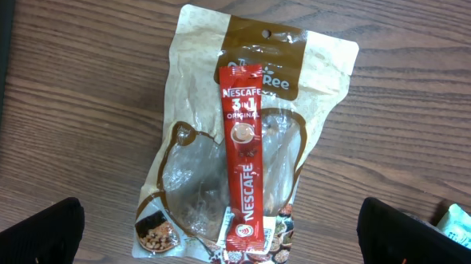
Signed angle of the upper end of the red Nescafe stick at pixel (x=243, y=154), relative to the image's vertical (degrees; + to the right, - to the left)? -3
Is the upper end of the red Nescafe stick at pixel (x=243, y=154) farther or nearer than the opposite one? nearer
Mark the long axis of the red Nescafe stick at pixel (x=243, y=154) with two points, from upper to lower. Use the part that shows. (x=239, y=66) and (x=248, y=250)
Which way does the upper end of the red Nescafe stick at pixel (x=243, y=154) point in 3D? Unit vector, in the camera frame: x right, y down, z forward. x=-0.05, y=-0.98, z=-0.17
